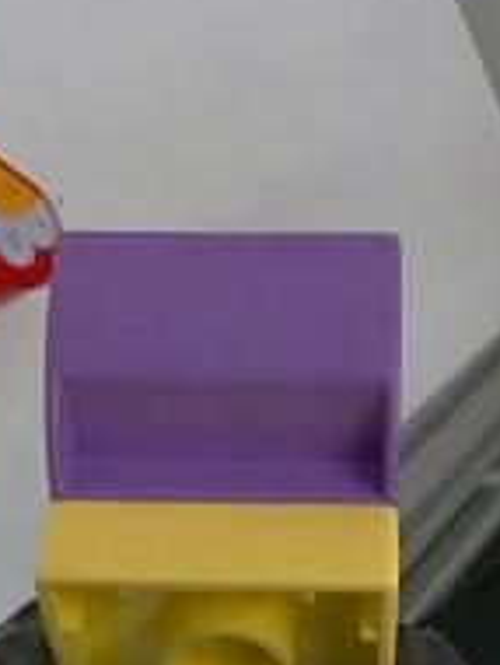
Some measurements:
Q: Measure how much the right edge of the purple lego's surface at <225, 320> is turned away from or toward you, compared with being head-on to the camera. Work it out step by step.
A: Normal (right, down, forward): [-0.02, -0.30, -0.95]
Result: 2° toward
